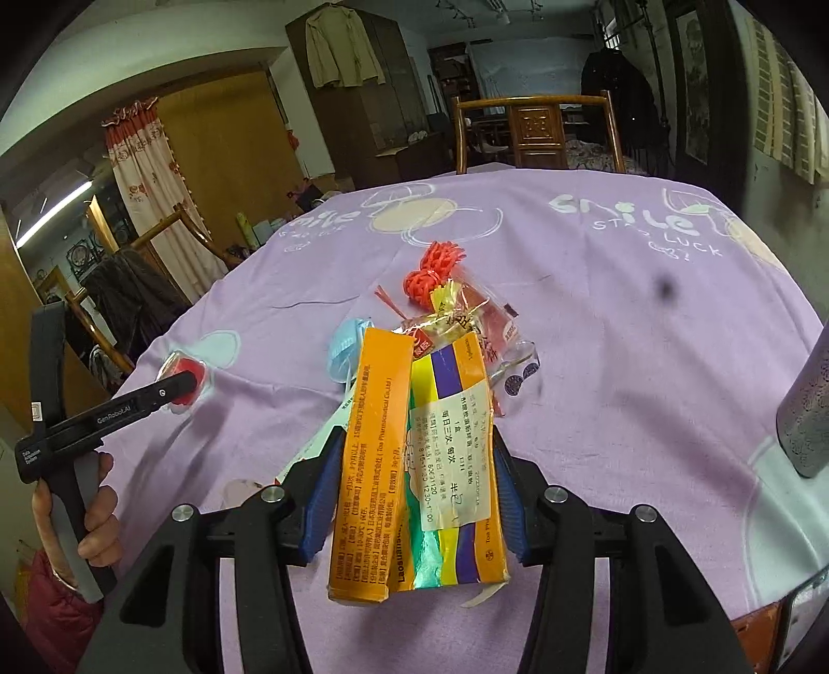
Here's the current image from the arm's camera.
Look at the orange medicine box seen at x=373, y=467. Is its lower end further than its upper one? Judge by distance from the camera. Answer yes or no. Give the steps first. Ends: lower x=360, y=603; upper x=390, y=330
Axis, upper to lower (right, down, forward): (-0.07, 0.83, -0.56)
Result: no
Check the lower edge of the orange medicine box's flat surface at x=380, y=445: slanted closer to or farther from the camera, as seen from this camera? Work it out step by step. Normal (right, down, forward): (0.11, -0.54, -0.83)
Result: closer to the camera
